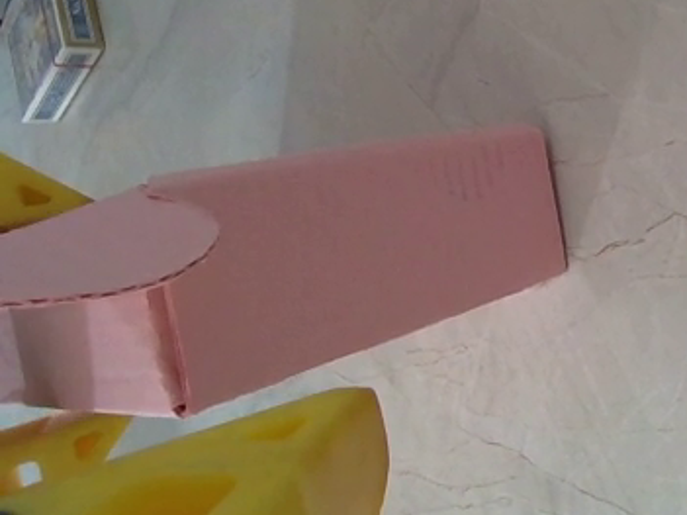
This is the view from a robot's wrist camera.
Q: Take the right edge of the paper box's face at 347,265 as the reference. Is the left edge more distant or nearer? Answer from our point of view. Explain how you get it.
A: Normal (right, down, forward): x=0.53, y=0.00, z=-0.85
Result: nearer
